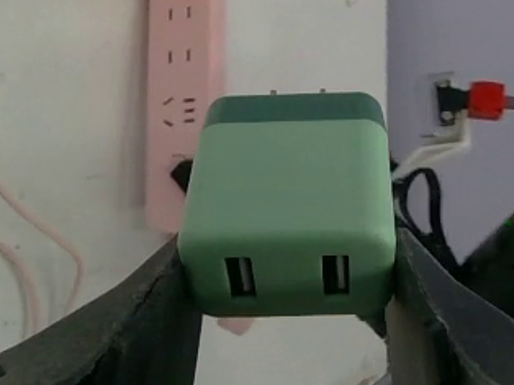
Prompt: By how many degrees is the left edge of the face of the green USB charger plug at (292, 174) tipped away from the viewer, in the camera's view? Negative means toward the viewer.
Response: 6

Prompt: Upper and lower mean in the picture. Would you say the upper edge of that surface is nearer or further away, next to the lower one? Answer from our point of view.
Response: further away

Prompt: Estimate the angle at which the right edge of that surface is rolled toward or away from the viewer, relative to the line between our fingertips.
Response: 3° toward

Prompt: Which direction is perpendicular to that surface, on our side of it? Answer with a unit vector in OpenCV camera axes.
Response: (-0.12, -0.69, -0.71)

